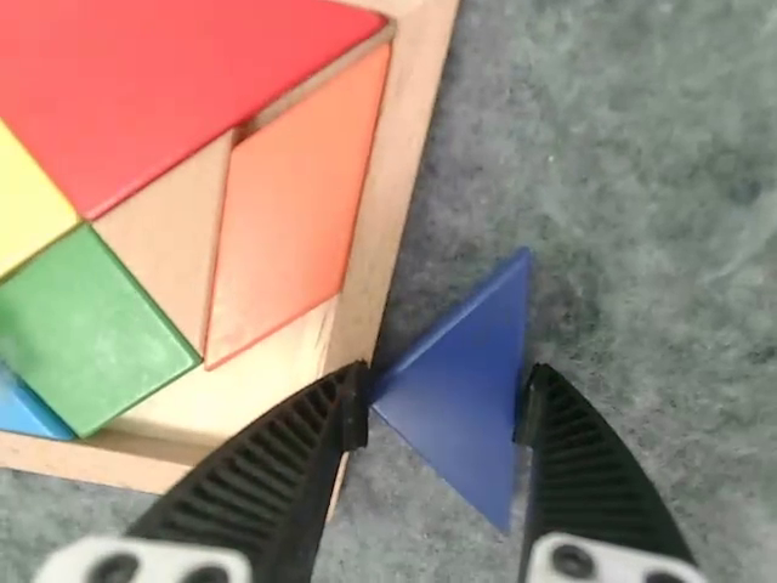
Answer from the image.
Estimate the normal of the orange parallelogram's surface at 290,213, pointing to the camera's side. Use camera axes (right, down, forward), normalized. x=-0.07, y=0.32, z=-0.95
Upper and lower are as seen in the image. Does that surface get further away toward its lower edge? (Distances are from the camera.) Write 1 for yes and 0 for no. 1
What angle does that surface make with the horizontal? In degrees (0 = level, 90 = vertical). 2 deg
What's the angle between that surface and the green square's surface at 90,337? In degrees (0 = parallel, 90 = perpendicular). 1 deg
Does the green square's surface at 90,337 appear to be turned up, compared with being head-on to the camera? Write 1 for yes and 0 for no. 0
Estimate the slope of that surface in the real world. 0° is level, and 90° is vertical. 2 deg
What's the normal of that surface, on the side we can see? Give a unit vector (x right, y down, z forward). x=-0.06, y=0.31, z=-0.95
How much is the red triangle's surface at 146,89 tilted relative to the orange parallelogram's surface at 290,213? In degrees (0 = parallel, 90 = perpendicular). 1 deg
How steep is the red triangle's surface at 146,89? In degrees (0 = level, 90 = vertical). 2 deg
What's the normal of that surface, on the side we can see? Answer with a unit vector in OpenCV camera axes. x=-0.07, y=0.30, z=-0.95
